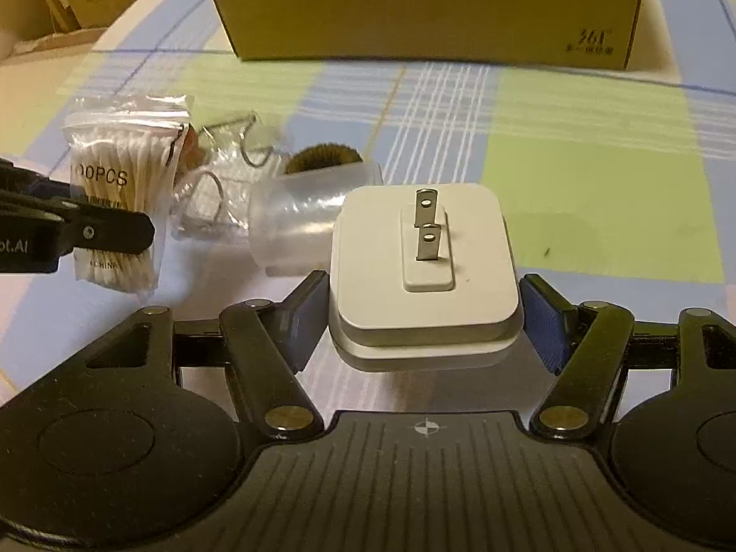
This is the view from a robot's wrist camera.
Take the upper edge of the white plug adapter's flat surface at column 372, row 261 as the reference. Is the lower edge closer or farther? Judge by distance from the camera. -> closer
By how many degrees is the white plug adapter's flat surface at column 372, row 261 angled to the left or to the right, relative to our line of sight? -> left by 5°
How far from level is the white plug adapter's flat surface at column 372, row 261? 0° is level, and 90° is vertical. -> 6°
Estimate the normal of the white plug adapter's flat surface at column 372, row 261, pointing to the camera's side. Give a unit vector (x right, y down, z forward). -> [-0.08, -0.50, -0.86]
